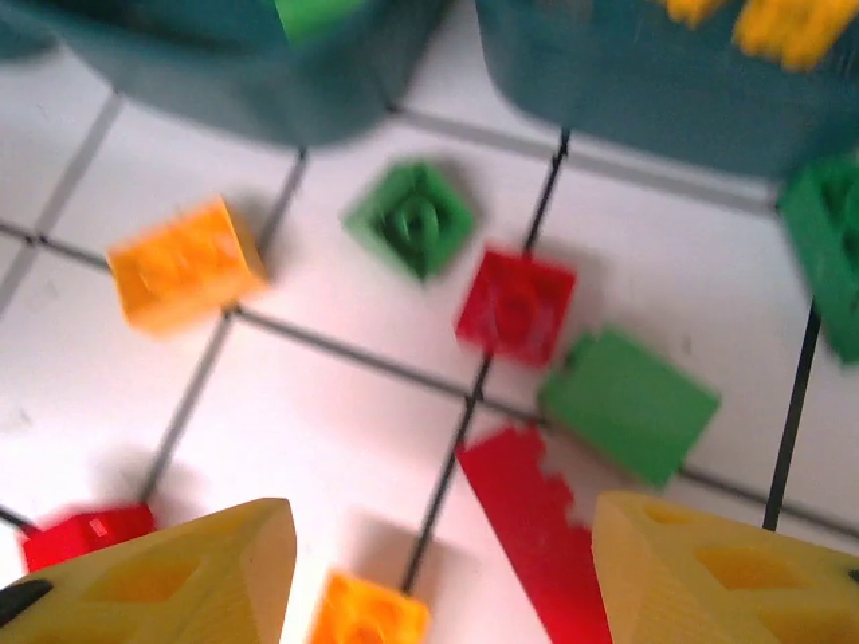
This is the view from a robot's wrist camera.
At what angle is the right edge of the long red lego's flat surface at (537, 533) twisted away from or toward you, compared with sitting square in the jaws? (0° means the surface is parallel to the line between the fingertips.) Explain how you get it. Normal (right, down, forward): [-0.12, -0.27, -0.96]
Line between the fingertips: [1.00, -0.02, -0.01]
Result: Toward by 6 deg
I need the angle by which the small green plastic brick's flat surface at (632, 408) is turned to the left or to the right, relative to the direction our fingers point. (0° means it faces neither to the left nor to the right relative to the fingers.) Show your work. Normal (right, down, forward): [-0.12, -0.26, -0.96]
Fingers: [0.00, -0.44, 0.90]
Result: Left by 8 deg
